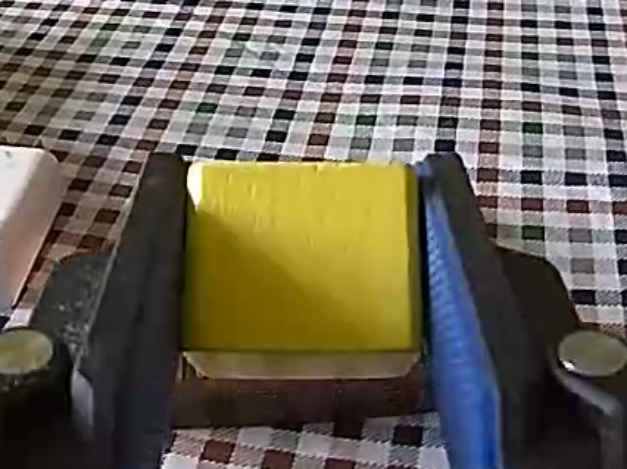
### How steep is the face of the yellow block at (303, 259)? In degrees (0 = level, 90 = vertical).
33 degrees.

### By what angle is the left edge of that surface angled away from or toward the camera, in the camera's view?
0 degrees.

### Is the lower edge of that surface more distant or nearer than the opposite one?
Nearer.

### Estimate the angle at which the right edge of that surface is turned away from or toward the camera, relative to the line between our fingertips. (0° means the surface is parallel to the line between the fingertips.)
0 degrees.

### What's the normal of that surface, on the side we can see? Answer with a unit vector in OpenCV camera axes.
(0.01, -0.24, -0.97)

